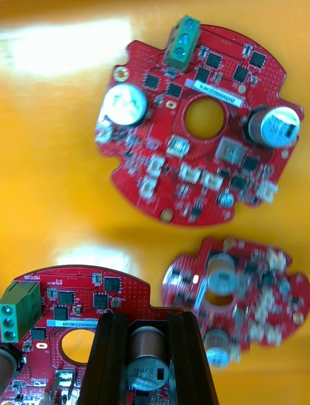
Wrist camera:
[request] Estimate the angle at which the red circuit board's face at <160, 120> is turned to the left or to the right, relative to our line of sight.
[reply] 2 deg right
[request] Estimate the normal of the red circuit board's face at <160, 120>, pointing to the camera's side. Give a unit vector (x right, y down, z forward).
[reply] x=0.02, y=0.27, z=-0.96
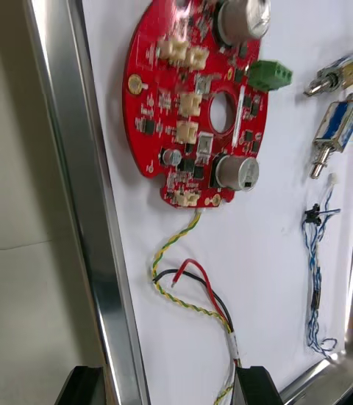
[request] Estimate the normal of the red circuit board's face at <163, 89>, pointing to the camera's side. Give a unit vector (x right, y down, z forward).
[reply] x=0.59, y=0.16, z=-0.79
